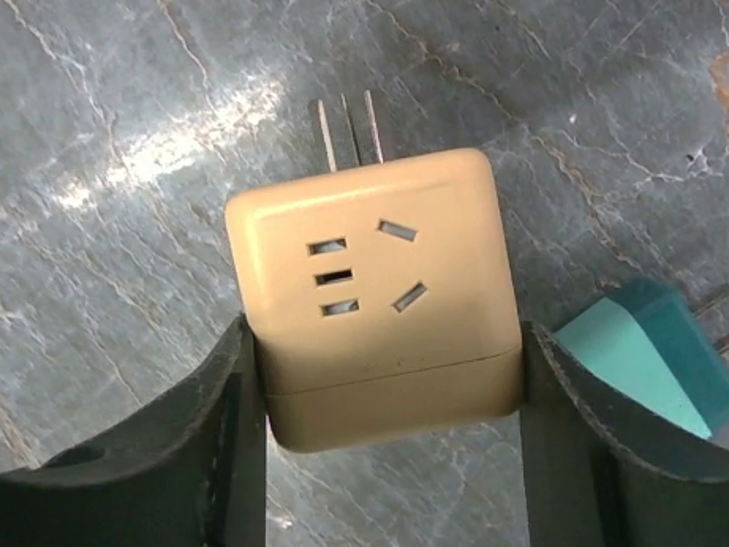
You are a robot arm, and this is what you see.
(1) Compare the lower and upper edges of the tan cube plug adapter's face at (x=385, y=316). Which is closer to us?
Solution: upper
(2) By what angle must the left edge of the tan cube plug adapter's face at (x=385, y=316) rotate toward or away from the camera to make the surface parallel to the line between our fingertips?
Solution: turn it 1° toward the camera
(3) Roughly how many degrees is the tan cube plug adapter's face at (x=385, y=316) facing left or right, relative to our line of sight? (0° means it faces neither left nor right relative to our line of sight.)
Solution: 4° left
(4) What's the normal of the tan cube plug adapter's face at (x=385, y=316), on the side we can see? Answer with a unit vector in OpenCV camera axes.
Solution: [-0.10, 0.10, -0.99]
